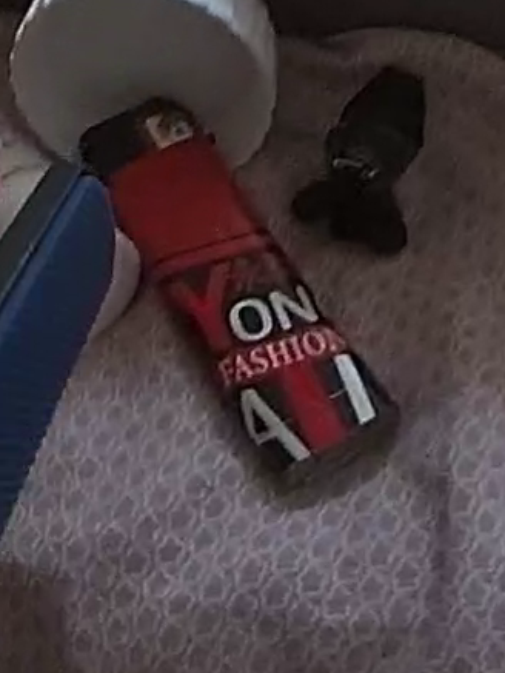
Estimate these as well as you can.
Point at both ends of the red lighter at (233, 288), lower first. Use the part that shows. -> (345, 462) and (129, 107)
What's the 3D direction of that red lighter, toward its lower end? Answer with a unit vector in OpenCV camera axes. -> (0.47, 0.80, -0.38)
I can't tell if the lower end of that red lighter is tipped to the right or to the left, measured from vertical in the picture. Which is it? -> to the right
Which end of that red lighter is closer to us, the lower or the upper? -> the lower end
